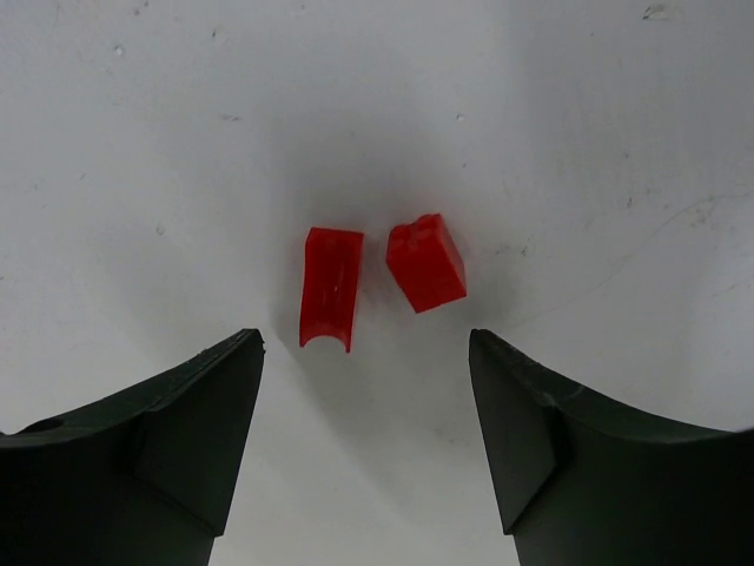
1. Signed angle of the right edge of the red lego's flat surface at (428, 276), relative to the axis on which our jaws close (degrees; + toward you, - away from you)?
5
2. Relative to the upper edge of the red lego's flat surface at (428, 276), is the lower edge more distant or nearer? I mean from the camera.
More distant.
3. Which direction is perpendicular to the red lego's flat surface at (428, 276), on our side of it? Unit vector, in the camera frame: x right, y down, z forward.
(-0.10, 0.57, -0.82)
